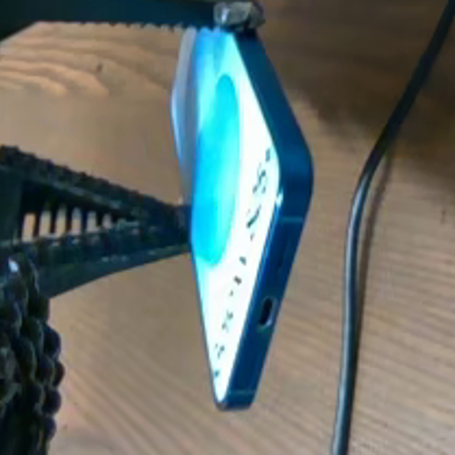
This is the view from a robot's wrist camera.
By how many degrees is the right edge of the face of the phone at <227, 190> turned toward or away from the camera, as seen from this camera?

toward by 76°

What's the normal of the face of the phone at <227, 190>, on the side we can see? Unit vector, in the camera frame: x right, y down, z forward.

[-0.97, -0.05, -0.25]

